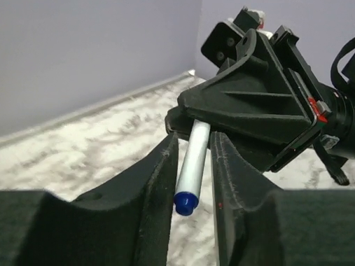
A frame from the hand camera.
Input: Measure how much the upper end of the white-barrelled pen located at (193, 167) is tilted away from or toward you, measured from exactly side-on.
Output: Away by 50 deg.
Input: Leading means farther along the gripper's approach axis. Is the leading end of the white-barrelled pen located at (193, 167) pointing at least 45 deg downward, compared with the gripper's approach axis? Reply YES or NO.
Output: NO
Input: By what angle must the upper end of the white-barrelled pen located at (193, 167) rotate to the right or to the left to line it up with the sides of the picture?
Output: Turn it left by 10 deg.
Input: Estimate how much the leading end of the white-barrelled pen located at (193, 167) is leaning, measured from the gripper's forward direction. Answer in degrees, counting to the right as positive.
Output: 6
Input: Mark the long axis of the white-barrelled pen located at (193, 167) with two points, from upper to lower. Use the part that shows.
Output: (202, 121) and (184, 216)
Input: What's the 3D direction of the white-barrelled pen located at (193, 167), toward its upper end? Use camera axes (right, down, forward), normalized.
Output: x=0.17, y=-0.57, z=0.80
